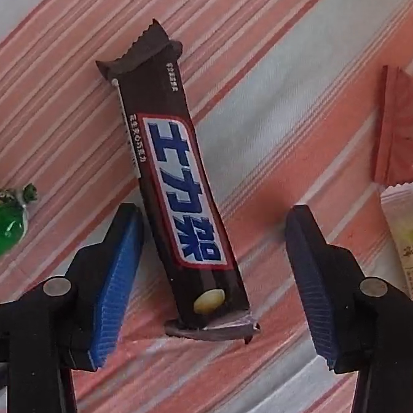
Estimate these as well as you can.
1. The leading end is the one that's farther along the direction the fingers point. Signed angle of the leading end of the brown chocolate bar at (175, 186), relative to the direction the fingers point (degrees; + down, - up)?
-60
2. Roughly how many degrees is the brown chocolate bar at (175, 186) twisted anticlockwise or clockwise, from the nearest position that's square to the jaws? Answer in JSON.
{"direction": "anticlockwise", "degrees": 19}
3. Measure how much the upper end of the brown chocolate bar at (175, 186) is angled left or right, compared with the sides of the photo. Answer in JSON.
{"direction": "left", "degrees": 16}
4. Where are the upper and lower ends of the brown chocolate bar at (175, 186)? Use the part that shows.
(133, 25) and (224, 345)
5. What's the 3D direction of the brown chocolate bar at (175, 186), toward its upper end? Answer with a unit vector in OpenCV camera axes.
x=-0.28, y=-0.96, z=0.02
